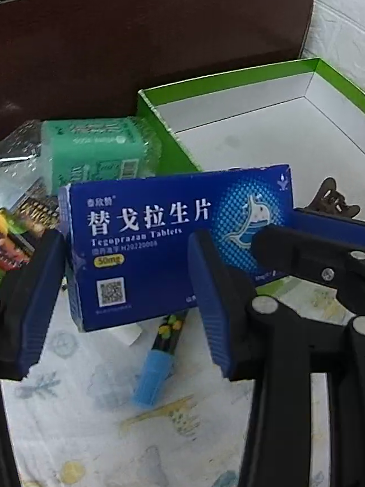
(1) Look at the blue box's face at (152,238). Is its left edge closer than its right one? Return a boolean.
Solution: true
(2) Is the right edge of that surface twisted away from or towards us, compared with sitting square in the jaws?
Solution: away from us
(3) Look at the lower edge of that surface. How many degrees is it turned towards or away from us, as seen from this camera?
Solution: 6° away from us
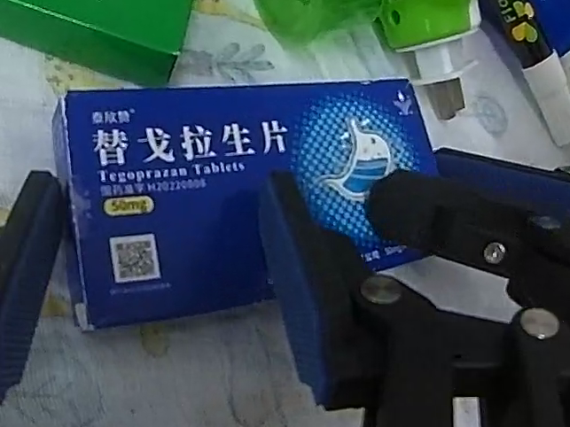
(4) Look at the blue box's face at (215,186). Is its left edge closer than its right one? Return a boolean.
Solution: true
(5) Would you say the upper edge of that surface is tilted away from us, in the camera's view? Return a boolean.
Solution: true
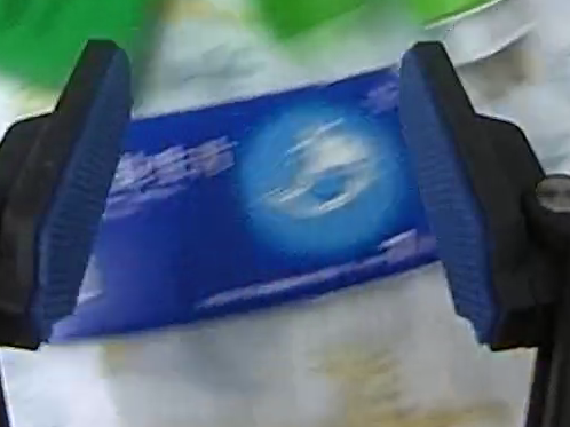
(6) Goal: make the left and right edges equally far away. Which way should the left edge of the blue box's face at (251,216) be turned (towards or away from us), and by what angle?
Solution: turn it 1° away from us
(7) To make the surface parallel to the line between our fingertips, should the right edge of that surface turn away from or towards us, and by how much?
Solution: turn it 2° towards us
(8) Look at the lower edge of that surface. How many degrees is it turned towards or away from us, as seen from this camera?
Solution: 11° towards us
